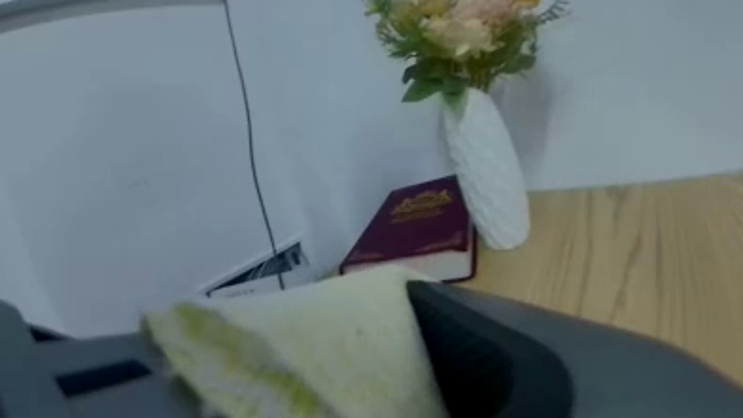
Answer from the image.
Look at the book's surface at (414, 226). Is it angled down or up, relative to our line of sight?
up
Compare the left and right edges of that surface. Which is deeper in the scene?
the left edge
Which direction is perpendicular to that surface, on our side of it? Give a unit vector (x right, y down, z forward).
x=-0.37, y=-0.87, z=-0.34
